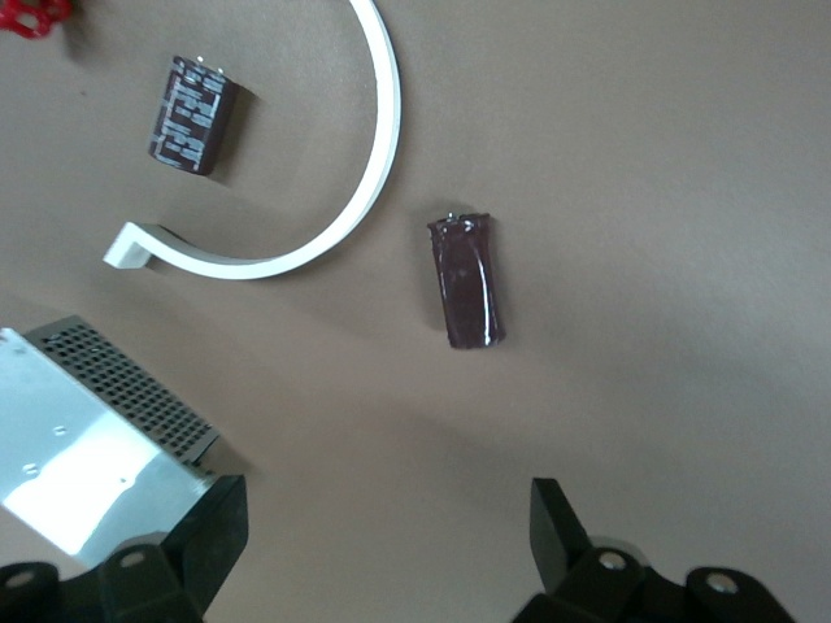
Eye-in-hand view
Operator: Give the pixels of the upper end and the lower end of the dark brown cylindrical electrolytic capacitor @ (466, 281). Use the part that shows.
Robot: (457, 213) and (475, 347)
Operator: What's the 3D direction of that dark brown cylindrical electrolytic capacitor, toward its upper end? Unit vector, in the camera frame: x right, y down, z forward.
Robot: (-0.15, -0.96, -0.23)
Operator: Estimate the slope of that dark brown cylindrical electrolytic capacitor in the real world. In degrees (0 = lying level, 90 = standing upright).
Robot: 1 degree
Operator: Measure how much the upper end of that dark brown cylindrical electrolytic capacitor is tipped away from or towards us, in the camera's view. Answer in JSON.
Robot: {"direction": "towards", "degrees": 11}
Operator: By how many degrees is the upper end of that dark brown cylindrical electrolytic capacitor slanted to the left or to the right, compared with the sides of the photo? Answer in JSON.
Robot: {"direction": "left", "degrees": 7}
